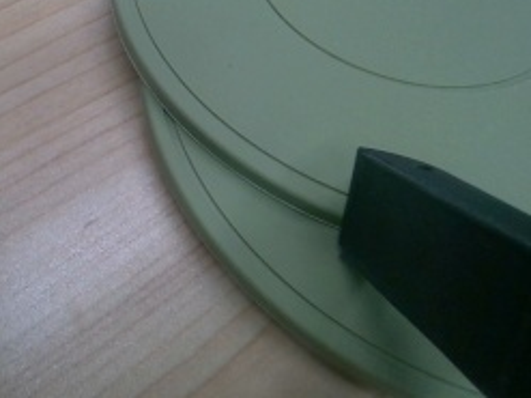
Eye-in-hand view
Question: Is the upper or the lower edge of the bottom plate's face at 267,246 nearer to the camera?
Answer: The lower edge

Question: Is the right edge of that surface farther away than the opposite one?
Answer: Yep

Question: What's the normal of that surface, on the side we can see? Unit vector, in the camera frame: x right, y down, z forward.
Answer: x=0.36, y=-0.35, z=-0.87

